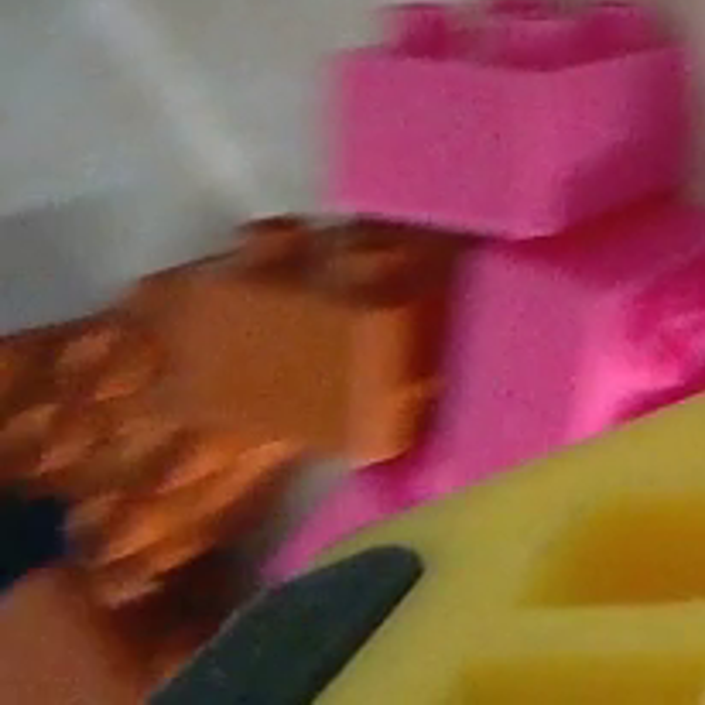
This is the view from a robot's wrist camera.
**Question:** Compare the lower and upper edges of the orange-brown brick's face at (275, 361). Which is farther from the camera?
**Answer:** Lower.

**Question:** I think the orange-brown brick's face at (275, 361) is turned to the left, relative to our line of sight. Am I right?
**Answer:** Yes.

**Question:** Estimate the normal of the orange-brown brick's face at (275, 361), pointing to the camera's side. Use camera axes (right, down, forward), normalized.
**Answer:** (-0.70, 0.25, -0.67)

